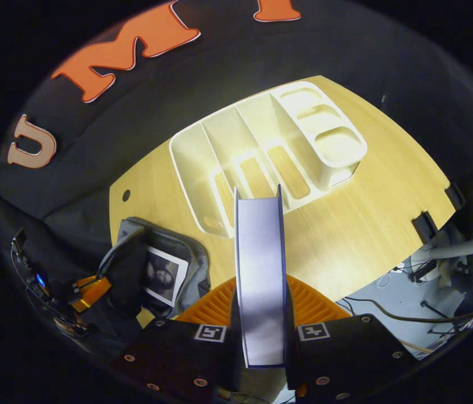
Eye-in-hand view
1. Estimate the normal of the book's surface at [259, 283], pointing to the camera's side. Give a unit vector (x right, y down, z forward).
x=-0.14, y=-0.33, z=-0.93
